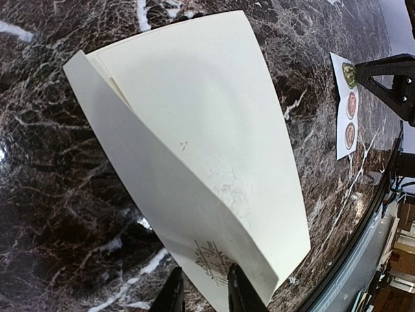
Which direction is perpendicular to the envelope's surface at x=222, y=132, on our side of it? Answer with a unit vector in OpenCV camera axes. (0.56, 0.09, -0.83)
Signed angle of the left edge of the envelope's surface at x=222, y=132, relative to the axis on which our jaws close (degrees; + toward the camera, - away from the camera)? 33
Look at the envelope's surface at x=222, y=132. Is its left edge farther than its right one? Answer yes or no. No.
